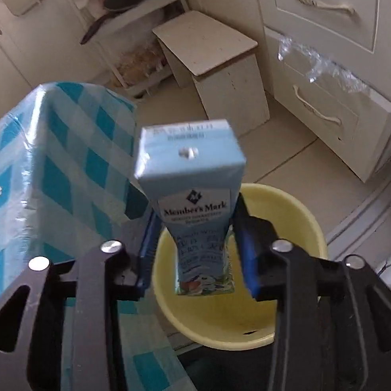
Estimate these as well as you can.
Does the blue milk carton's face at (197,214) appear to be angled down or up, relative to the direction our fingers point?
down

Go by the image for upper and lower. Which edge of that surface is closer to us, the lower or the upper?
the upper edge

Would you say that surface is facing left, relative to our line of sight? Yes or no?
no

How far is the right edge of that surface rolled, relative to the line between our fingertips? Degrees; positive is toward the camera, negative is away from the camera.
-6

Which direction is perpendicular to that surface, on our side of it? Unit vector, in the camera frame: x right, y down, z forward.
[0.10, 0.73, -0.68]

